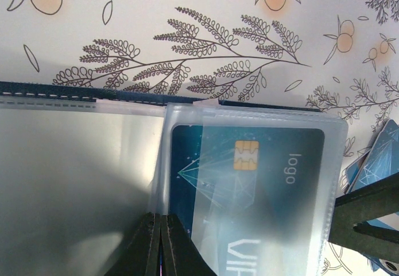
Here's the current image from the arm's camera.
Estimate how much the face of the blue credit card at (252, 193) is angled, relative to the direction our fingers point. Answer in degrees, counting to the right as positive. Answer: -2
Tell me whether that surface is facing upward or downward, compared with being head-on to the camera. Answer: down
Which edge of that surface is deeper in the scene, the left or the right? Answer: right
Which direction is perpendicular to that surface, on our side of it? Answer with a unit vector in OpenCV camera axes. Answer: x=0.11, y=0.18, z=-0.98
